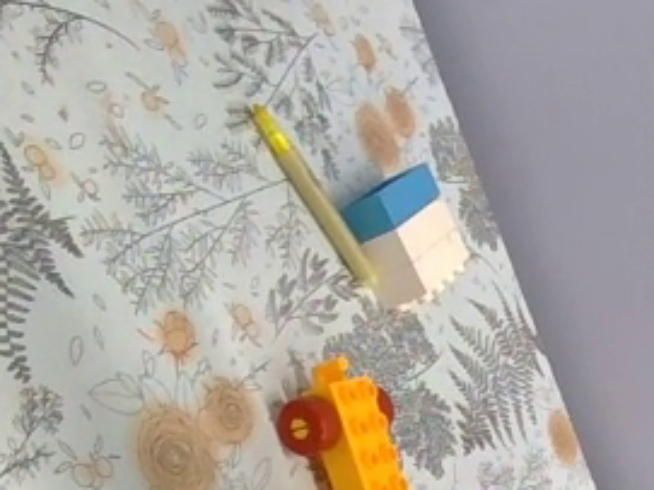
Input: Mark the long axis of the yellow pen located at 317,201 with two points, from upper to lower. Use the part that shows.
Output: 254,103 and 375,291
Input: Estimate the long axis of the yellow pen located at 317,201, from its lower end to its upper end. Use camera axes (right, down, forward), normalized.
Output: (-0.54, -0.82, -0.19)
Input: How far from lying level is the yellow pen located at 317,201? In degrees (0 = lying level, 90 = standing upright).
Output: 1 degree
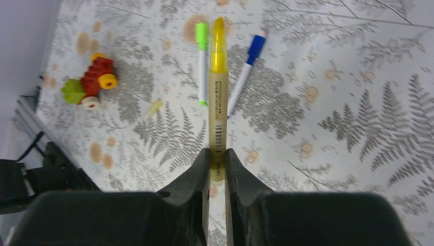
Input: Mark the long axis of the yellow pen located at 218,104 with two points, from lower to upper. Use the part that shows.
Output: 216,185 and 219,17
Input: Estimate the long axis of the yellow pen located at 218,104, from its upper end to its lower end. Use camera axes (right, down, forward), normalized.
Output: (-0.02, 0.90, 0.43)
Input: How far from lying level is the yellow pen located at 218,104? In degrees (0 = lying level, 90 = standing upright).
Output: 21 degrees
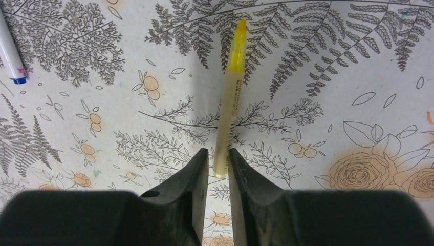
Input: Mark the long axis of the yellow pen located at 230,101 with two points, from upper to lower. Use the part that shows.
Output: 242,19 and 218,178
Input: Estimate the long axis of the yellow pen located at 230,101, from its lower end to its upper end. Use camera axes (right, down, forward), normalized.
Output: (0.11, -0.86, -0.50)
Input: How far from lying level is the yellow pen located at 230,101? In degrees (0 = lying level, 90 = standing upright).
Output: 1 degree
